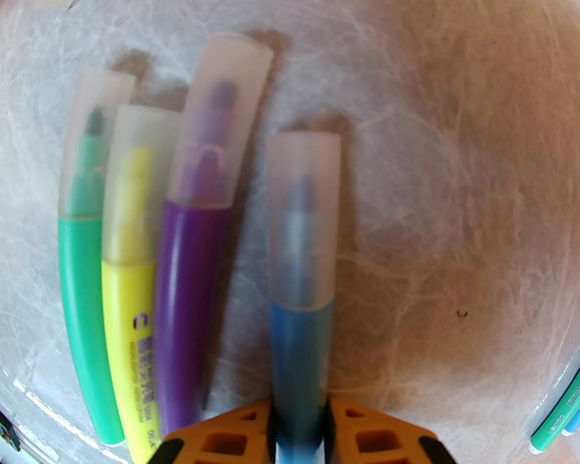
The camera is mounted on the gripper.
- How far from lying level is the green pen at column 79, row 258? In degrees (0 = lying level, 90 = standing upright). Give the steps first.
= Ends: lower column 112, row 445; upper column 105, row 71
Axis, upper to lower (right, down, forward): [-0.21, 0.96, 0.20]
Up: [-0.02, 0.25, -0.97]
Result: 3°
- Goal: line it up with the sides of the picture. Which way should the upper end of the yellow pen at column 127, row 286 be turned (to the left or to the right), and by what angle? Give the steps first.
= Ends: upper column 148, row 107; lower column 150, row 463
Result: 0°
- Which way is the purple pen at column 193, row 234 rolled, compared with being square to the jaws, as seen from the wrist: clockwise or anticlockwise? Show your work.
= Ends: upper column 245, row 36; lower column 177, row 438
Axis, lower to upper (right, down, forward): [0.24, -0.96, -0.17]
Fingers: [0.01, -0.41, 0.91]
Result: clockwise
